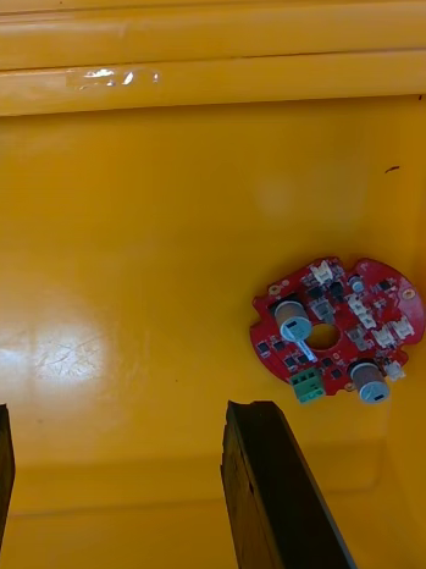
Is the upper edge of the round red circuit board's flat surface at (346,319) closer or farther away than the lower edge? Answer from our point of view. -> Closer.
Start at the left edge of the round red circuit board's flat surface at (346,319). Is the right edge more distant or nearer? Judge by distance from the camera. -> More distant.
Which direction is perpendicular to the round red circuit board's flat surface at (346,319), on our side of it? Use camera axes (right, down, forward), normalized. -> (0.08, 0.56, -0.82)
